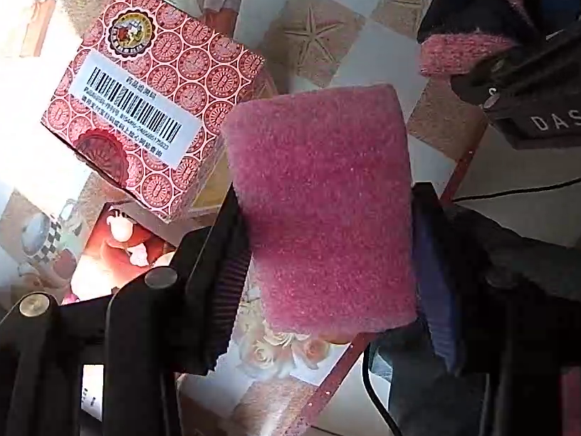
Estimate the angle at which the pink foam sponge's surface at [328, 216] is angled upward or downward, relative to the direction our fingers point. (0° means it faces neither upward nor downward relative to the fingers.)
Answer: 3 degrees up
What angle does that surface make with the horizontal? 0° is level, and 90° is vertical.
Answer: 26 degrees
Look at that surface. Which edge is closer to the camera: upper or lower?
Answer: upper
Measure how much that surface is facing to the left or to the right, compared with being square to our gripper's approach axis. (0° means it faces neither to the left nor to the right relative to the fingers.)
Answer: 3 degrees right
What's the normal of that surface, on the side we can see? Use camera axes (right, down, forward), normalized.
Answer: x=-0.02, y=0.49, z=-0.87
